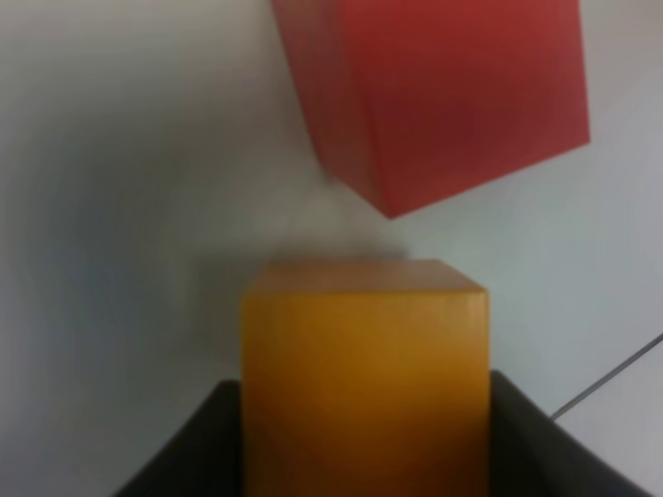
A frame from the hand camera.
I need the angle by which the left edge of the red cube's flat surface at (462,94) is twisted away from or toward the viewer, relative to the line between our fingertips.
16° toward

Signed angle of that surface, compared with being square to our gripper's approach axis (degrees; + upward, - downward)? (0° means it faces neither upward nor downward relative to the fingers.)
4

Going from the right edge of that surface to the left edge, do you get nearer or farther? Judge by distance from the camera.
Nearer

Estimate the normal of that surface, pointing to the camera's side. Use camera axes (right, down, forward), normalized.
(0.29, 0.30, -0.91)

